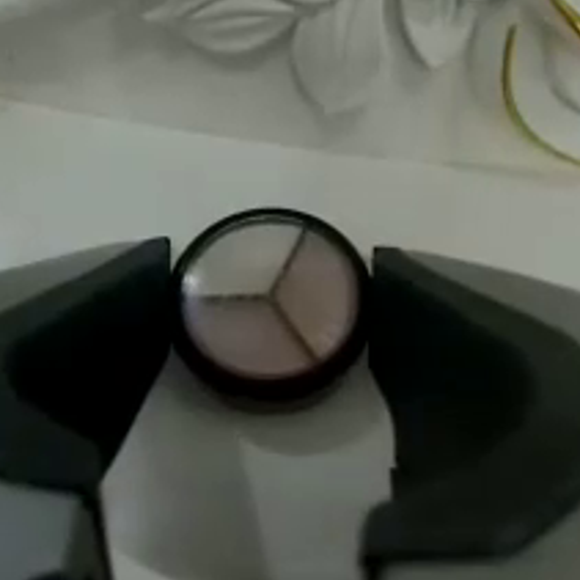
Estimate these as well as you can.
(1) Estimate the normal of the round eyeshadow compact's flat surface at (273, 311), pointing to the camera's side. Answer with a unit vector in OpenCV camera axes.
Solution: [-0.02, 0.02, -1.00]
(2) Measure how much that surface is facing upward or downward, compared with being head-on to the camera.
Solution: 4° down
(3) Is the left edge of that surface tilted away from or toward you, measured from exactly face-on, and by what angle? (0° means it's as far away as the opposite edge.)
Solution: 4° away
